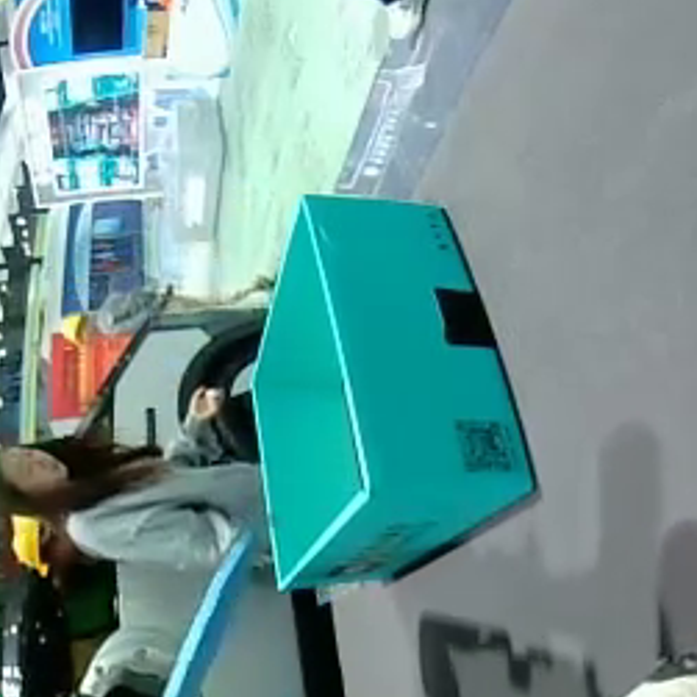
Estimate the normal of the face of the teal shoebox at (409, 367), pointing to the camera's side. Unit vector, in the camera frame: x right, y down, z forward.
(0.28, -0.55, -0.79)
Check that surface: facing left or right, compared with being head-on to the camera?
right
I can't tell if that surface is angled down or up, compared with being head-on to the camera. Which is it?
up
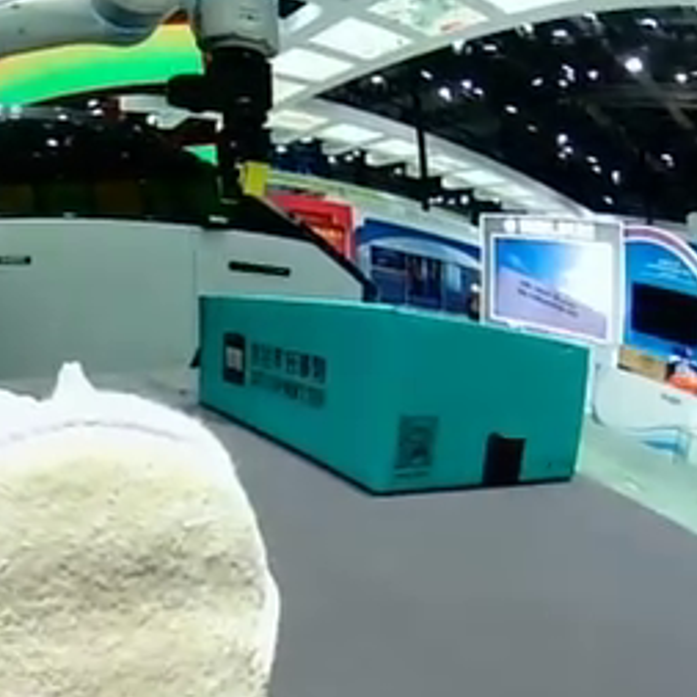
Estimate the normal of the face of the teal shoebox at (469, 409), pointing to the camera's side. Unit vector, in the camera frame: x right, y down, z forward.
(0.59, 0.08, -0.81)
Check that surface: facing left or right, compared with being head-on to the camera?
right
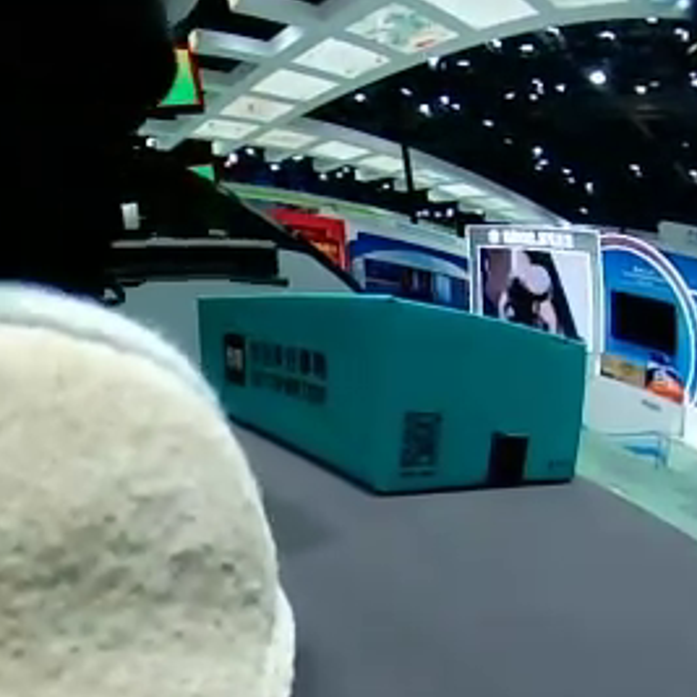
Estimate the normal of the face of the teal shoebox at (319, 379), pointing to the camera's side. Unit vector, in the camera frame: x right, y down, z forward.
(-0.80, -0.03, -0.60)
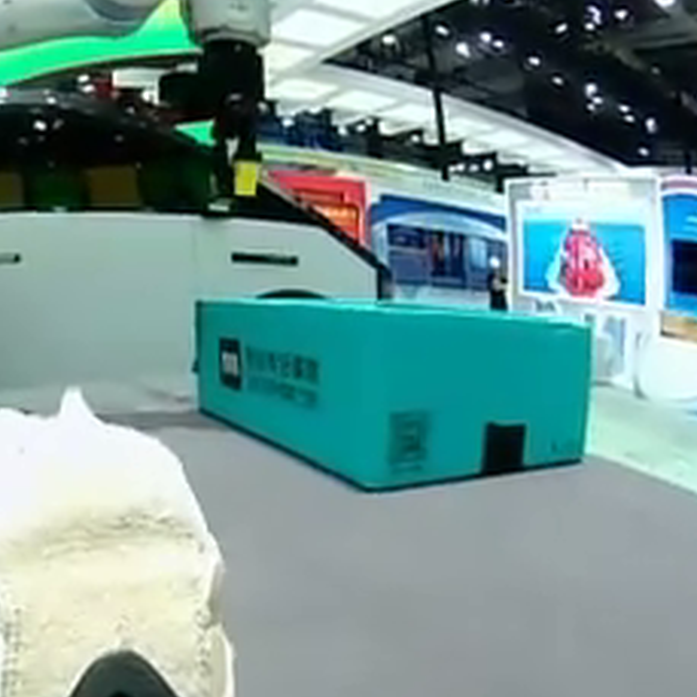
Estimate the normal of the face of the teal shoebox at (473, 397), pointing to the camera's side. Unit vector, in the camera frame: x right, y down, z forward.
(0.57, 0.06, -0.82)
